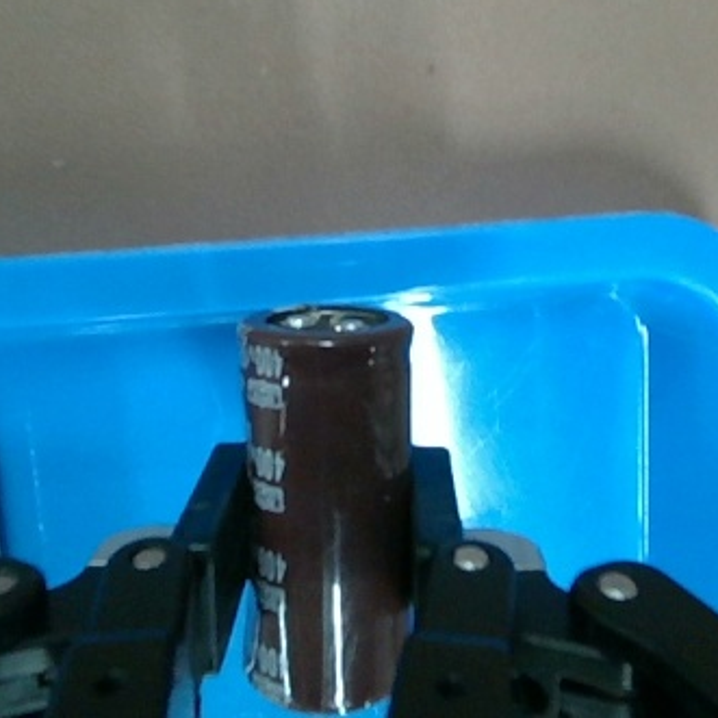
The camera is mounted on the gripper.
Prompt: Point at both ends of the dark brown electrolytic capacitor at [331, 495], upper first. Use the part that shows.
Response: [334, 306] and [328, 711]

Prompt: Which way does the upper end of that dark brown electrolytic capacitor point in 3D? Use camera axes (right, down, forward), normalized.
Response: (0.01, -0.97, -0.23)

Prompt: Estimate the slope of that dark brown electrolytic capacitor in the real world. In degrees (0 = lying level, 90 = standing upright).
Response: 5°

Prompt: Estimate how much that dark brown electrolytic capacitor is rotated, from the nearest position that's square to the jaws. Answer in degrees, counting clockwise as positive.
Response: 2

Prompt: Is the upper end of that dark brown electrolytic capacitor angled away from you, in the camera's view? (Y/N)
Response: N

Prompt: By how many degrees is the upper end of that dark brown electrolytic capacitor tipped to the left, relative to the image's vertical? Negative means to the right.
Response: -1

